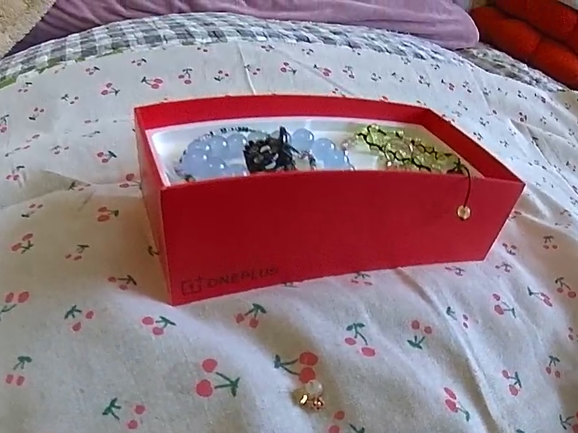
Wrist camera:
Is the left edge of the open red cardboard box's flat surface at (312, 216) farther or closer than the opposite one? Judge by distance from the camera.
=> closer
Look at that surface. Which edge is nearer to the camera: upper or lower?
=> the upper edge
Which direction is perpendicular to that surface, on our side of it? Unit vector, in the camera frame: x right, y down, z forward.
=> (0.36, 0.54, -0.76)
